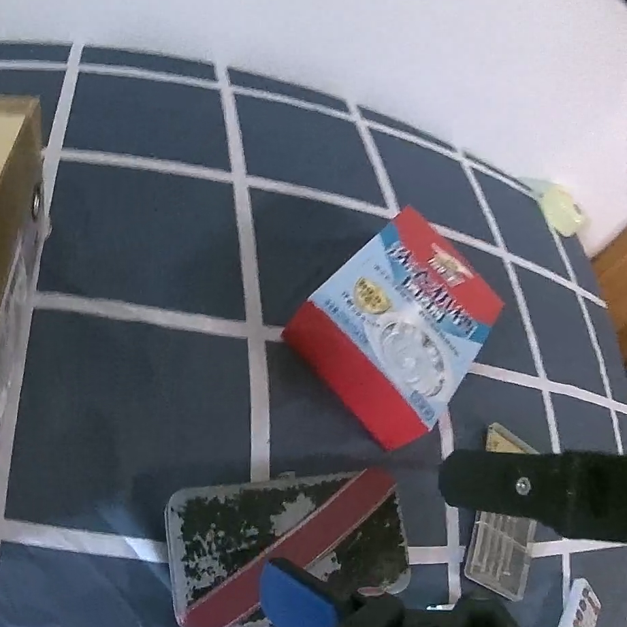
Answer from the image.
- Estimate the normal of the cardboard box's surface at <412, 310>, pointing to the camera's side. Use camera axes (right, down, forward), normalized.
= (0.43, -0.49, -0.76)
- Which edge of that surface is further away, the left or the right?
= Right
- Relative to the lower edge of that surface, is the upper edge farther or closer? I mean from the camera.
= Farther
